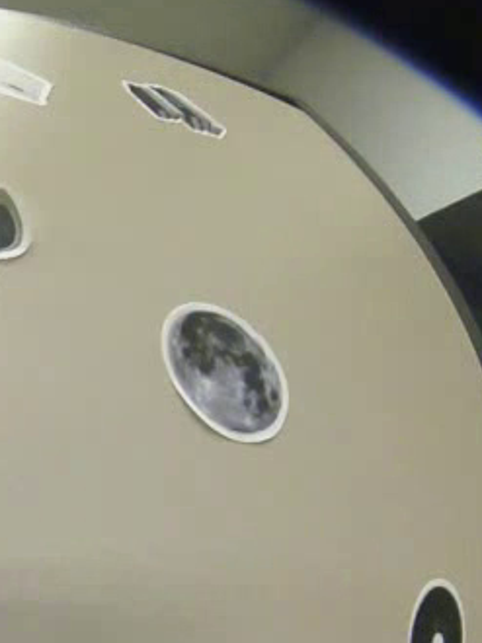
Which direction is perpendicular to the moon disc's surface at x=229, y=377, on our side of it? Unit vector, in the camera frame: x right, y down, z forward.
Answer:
[0.55, -0.44, -0.71]
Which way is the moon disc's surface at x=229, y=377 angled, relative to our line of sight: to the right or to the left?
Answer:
to the right
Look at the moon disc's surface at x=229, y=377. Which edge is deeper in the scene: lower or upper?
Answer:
the upper edge
